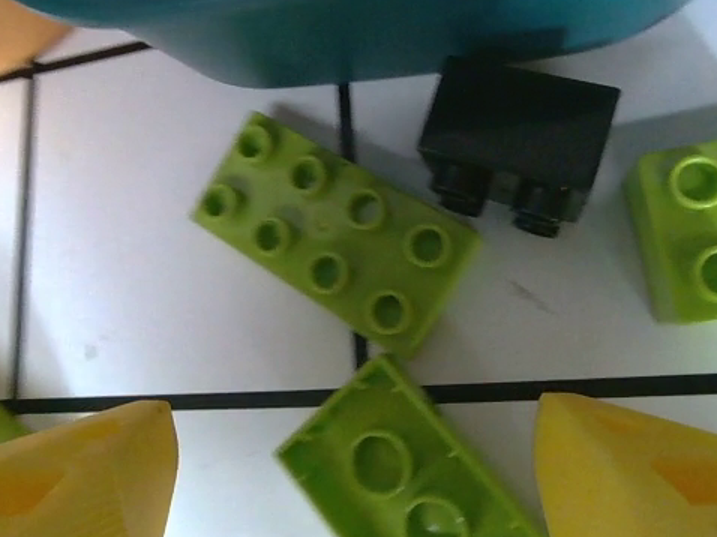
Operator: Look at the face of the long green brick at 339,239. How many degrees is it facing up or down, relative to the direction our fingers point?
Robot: 37° up
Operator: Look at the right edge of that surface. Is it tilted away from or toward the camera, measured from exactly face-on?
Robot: toward the camera
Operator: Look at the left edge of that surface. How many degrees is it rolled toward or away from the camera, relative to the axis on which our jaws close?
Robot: 16° away from the camera
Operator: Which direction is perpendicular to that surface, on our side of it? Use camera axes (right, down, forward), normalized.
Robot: x=-0.27, y=-0.08, z=-0.96
